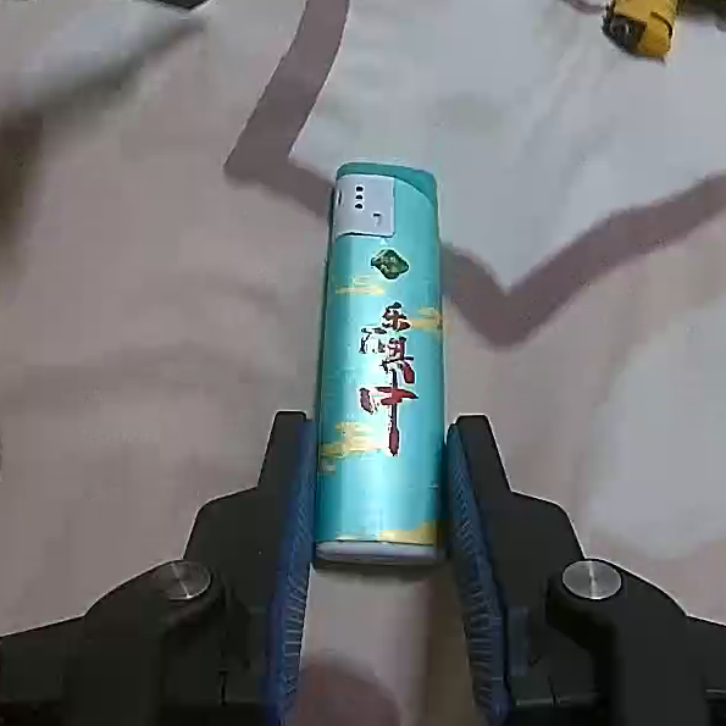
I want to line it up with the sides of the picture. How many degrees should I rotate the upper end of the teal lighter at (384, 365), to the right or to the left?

Turn it 4° to the left.

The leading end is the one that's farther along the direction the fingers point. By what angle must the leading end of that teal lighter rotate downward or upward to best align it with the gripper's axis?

Turn it 41° downward.

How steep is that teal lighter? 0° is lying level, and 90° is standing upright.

1°.

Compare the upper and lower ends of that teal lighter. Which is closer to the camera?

The lower end.

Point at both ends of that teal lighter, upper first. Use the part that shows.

(398, 164) and (369, 566)

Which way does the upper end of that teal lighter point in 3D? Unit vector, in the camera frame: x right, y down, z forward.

x=0.08, y=-0.90, z=0.43

